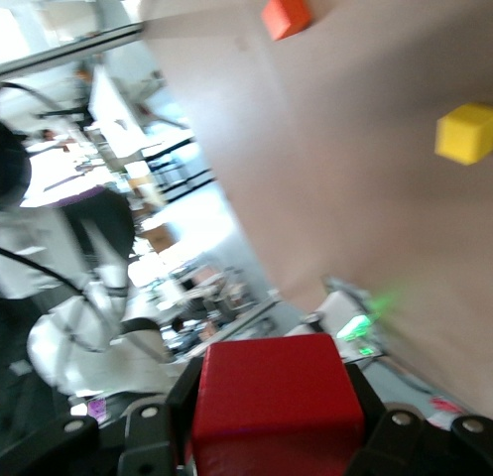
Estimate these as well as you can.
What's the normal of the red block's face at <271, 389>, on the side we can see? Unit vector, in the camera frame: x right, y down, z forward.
(-0.05, -0.94, -0.34)
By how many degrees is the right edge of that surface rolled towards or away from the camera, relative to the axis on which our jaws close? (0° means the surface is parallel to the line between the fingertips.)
away by 1°
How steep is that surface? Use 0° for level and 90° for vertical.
70°
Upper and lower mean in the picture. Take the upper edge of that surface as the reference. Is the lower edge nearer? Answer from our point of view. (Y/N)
Y
